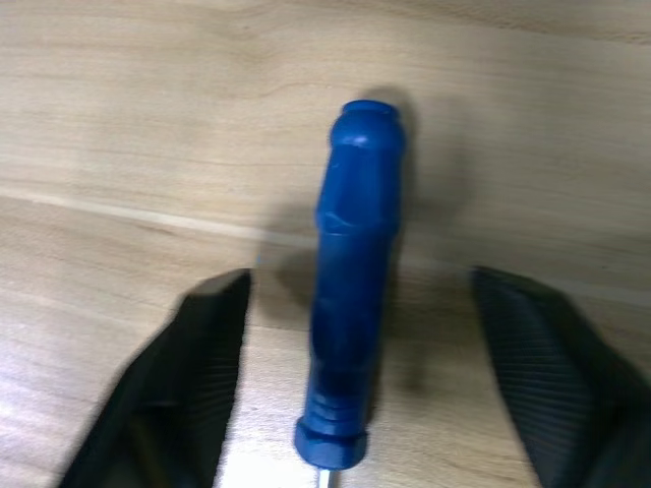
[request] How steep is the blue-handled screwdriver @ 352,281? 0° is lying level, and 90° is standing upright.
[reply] 1 degree.
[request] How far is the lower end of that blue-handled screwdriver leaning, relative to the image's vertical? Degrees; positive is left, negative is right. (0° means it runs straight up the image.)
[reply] 7
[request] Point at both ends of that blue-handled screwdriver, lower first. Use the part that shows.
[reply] 328,473 and 373,100
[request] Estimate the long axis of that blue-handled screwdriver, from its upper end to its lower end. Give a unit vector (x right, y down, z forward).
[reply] x=-0.12, y=0.99, z=-0.05
